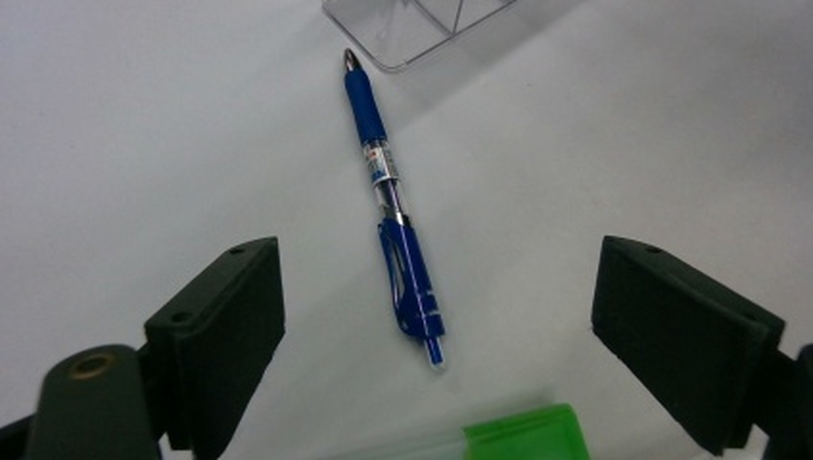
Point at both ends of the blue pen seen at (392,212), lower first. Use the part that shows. (433,369) and (350,49)
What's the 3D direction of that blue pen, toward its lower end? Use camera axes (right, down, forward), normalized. x=0.24, y=0.92, z=-0.32
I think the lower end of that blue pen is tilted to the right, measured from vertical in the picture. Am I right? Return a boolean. True
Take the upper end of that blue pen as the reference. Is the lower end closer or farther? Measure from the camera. Closer
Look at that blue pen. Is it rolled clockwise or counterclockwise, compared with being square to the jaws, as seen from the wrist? CCW
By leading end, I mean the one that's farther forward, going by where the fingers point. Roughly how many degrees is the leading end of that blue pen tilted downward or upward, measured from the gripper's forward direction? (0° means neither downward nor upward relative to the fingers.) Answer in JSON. {"direction": "up", "degrees": 54}
